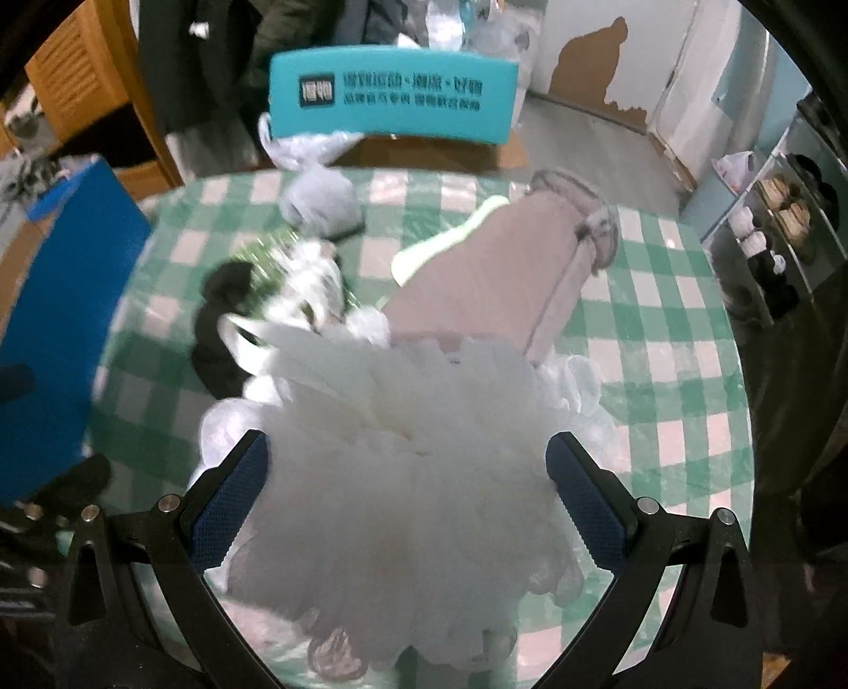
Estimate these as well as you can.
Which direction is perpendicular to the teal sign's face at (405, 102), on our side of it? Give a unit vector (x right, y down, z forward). (0.03, 0.74, -0.67)
